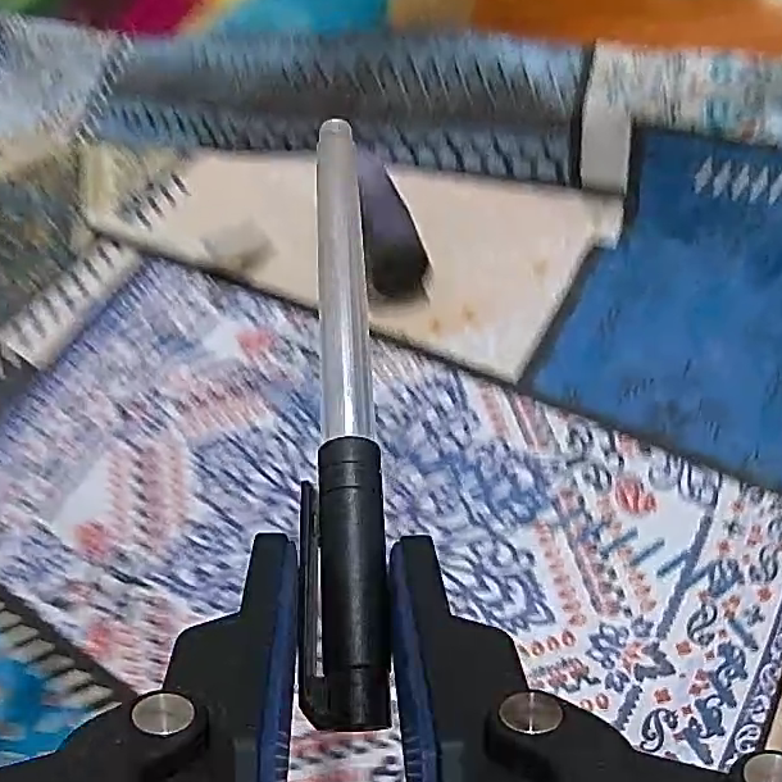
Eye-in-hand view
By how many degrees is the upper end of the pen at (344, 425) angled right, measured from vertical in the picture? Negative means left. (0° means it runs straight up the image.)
-1
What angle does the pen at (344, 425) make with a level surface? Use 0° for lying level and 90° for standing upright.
5°.
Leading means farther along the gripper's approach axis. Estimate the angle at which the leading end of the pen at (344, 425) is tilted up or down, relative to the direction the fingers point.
Up by 41°.
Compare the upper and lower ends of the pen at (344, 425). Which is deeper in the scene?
Upper.
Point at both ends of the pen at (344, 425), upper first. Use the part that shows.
(338, 119) and (349, 730)
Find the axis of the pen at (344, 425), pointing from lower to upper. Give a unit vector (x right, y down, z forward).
[-0.05, -0.84, 0.54]
